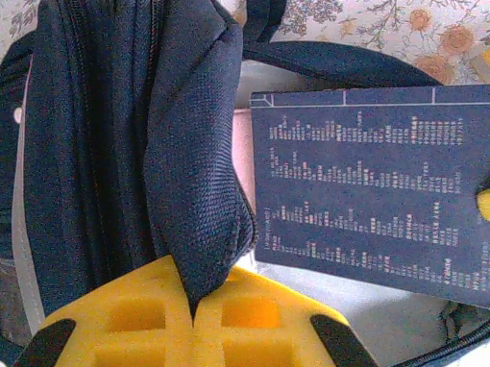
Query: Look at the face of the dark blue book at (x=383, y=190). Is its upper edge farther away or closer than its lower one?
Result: closer
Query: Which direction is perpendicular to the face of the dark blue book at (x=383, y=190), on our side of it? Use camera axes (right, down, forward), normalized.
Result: (-0.41, 0.23, -0.88)
